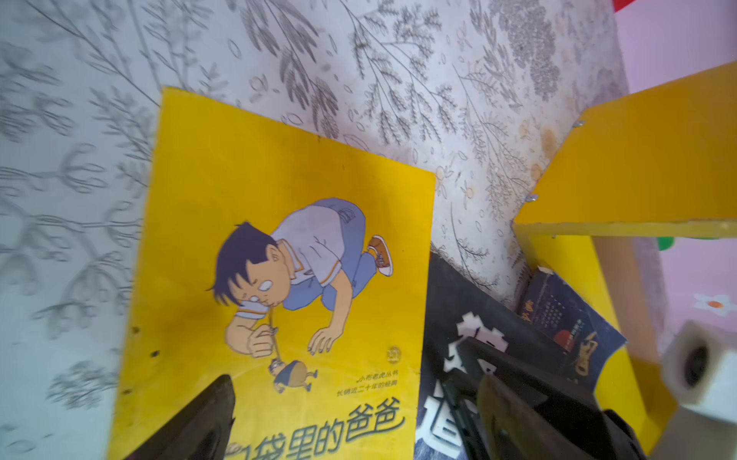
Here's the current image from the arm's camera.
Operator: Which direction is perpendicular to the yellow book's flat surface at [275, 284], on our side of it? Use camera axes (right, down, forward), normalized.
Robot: [0.42, -0.03, -0.91]
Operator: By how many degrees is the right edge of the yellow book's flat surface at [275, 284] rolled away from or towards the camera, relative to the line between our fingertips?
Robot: away from the camera by 22 degrees
